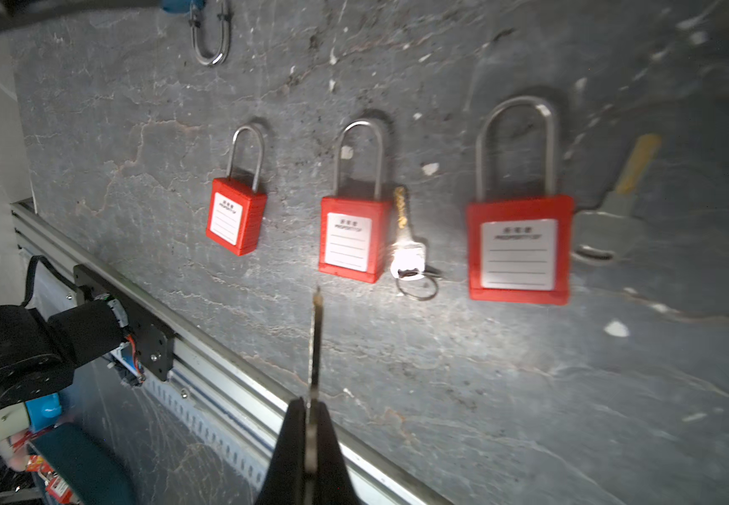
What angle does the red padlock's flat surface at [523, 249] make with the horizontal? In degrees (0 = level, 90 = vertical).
1°
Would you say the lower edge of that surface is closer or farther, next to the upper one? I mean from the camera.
farther
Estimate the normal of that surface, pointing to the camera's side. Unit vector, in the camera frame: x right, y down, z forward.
(-0.32, 0.23, -0.92)
